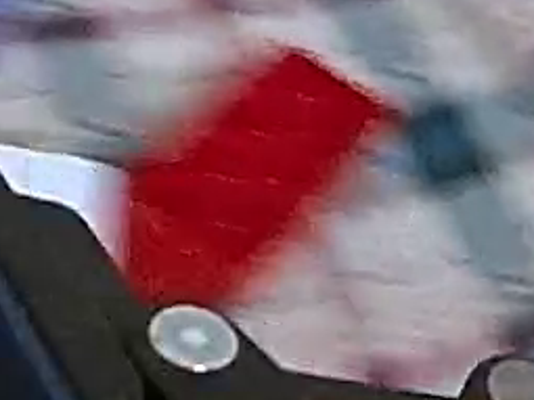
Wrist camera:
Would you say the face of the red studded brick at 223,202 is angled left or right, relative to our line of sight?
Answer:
right
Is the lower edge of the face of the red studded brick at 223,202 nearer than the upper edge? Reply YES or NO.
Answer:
YES
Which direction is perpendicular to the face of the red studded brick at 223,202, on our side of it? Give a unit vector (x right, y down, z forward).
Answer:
x=0.37, y=-0.61, z=-0.70
